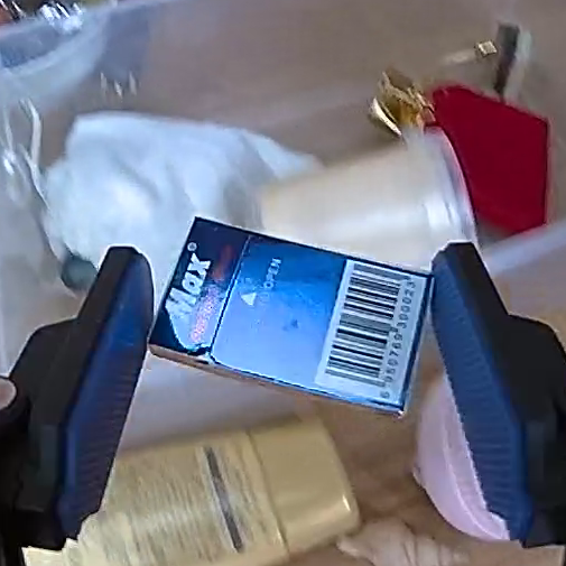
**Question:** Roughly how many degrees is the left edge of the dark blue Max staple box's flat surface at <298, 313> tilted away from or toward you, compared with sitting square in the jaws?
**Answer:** 0°

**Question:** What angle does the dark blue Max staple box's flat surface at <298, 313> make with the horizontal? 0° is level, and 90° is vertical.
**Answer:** 13°

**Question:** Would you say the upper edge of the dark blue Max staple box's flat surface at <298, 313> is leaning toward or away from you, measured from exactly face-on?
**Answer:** away from me

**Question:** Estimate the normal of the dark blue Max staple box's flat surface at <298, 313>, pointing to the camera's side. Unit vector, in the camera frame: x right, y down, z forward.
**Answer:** [0.00, -0.31, -0.95]

